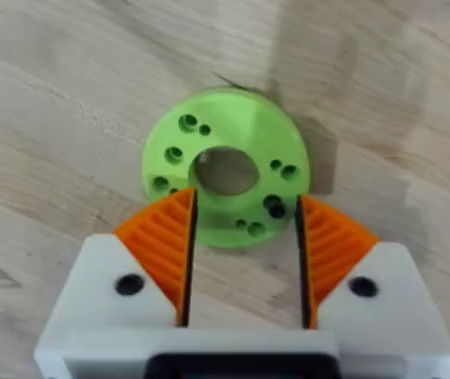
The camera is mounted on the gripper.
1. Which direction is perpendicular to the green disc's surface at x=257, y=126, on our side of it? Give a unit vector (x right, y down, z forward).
x=-0.12, y=0.42, z=-0.90
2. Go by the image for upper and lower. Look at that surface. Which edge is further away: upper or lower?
The lower edge.
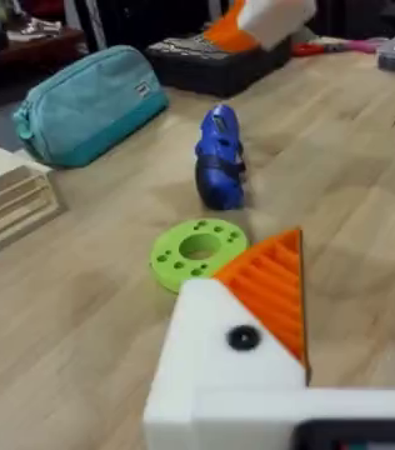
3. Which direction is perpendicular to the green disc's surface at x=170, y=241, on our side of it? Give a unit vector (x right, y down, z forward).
x=-0.16, y=-0.79, z=-0.59
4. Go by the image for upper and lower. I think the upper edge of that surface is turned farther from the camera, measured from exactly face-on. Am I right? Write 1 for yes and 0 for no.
1
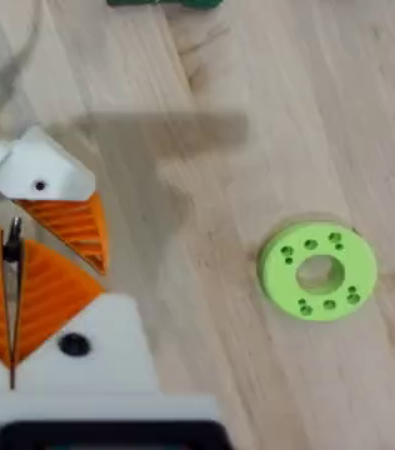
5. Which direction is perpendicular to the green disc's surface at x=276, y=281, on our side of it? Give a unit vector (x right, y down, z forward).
x=0.20, y=0.19, z=-0.96
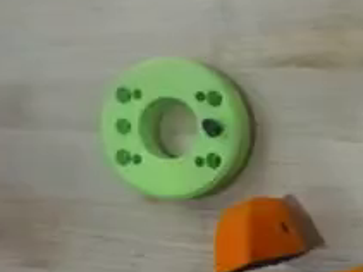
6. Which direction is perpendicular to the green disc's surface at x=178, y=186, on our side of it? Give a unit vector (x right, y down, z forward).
x=-0.47, y=-0.10, z=-0.88
